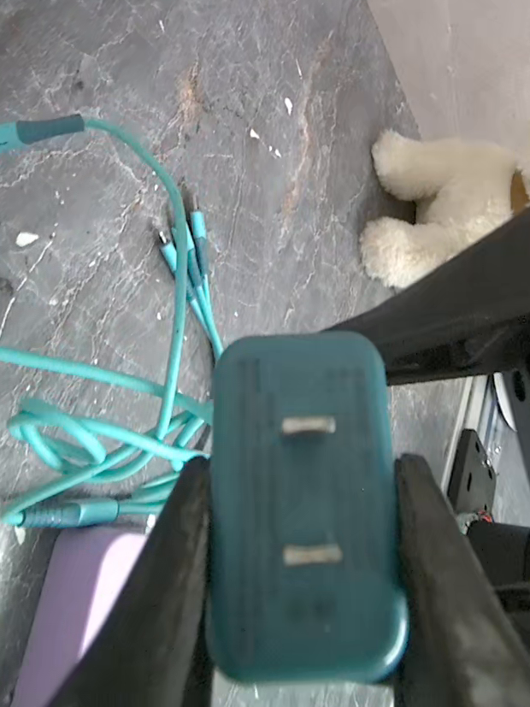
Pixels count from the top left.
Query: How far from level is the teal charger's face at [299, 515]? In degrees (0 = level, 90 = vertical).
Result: 52°
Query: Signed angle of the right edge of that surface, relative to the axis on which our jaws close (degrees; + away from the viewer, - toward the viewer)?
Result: 1
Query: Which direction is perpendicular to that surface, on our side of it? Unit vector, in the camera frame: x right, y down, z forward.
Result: x=-0.04, y=-0.19, z=-0.98
